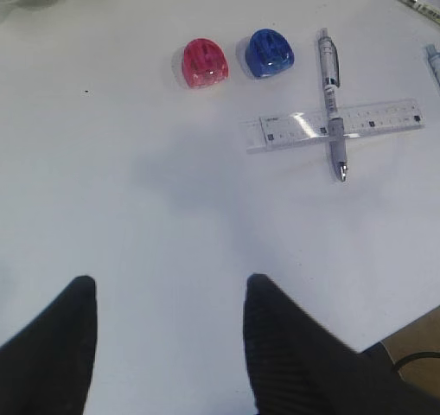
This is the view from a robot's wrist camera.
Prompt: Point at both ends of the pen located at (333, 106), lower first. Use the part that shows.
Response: (341, 181) and (324, 28)

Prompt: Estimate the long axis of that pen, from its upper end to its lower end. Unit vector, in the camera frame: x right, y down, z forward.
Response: [0.02, 0.96, -0.27]

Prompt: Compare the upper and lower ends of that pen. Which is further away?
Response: Upper

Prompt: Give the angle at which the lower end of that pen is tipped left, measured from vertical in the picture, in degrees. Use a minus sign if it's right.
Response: -6

